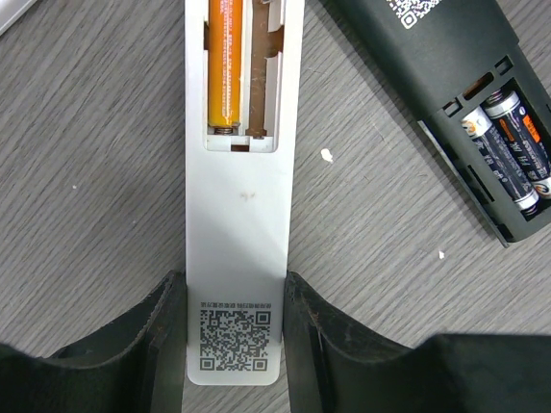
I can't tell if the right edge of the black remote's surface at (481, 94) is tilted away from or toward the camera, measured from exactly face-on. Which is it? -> Away.
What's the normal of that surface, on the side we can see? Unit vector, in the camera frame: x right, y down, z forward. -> (0.12, 0.20, -0.97)
